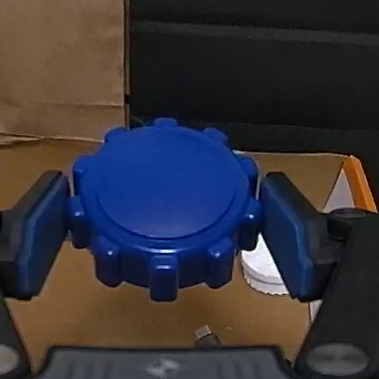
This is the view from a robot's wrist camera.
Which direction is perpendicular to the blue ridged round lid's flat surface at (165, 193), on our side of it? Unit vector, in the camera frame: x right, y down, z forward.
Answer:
(0.09, -0.60, -0.80)
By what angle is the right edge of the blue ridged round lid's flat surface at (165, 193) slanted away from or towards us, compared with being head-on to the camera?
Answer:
4° away from us
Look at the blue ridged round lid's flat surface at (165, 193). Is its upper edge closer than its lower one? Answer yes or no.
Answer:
No
